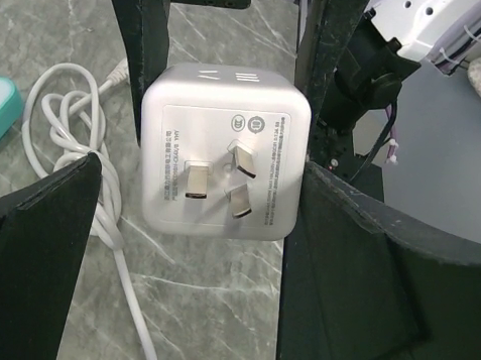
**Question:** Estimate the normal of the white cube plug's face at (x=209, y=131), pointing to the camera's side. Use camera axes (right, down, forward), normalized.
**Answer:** x=0.03, y=0.38, z=-0.92

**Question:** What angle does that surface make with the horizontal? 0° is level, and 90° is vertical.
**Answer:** 56 deg

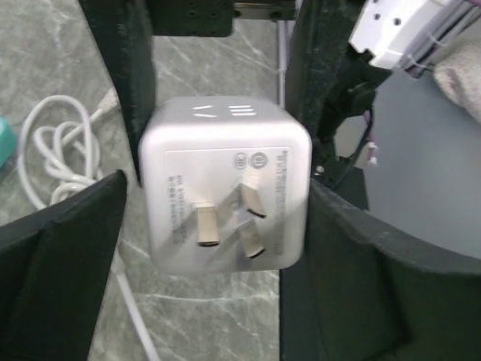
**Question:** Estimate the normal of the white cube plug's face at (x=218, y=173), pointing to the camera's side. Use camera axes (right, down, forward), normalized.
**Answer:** x=0.11, y=0.37, z=-0.92

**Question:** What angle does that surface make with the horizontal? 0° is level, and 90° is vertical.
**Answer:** 55 deg

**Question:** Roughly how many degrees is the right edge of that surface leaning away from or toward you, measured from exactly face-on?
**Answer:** away from me by 3 deg

